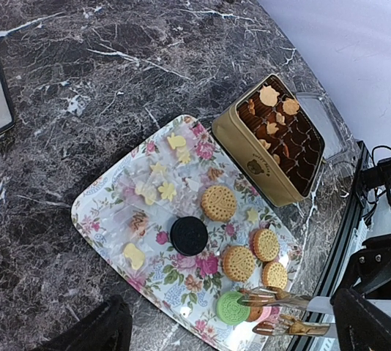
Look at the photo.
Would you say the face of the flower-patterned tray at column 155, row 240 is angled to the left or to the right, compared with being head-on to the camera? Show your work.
Normal (right, down, forward): x=0.53, y=-0.29, z=-0.80
Result: to the right

